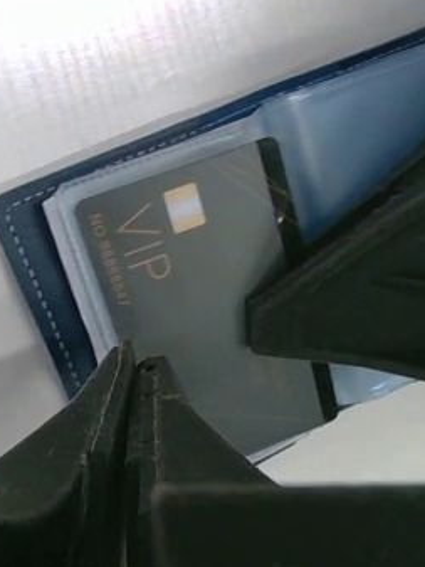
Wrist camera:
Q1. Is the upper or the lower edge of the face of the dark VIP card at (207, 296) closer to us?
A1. upper

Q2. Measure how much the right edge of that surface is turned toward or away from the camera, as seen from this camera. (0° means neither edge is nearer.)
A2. 23° away

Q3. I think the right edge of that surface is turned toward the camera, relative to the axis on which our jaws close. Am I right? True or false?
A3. false

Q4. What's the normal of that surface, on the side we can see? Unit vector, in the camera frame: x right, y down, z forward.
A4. [0.39, 0.18, -0.91]

